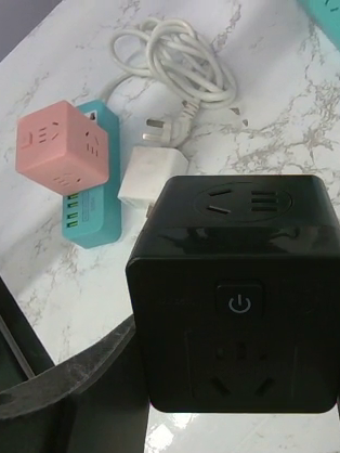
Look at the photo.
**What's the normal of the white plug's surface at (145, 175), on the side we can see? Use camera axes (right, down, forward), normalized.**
x=-0.43, y=-0.36, z=-0.83

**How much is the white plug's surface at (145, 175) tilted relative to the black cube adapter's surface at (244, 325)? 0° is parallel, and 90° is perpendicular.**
49°

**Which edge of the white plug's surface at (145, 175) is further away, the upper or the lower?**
the upper edge

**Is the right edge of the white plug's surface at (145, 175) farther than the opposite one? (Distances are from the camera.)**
no

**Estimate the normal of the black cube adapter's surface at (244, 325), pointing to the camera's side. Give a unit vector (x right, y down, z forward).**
x=-0.17, y=0.43, z=-0.89

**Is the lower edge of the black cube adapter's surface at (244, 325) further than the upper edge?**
yes

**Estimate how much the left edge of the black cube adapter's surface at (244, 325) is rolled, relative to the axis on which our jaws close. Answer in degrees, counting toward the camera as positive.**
0

